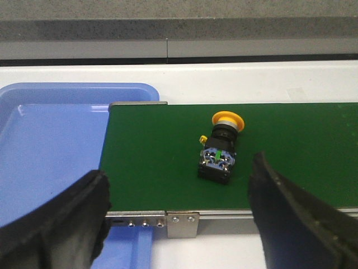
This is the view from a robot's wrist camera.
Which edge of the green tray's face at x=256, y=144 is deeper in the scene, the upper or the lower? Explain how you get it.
Normal (right, down, forward): (-0.01, -0.61, -0.79)
Result: the upper edge
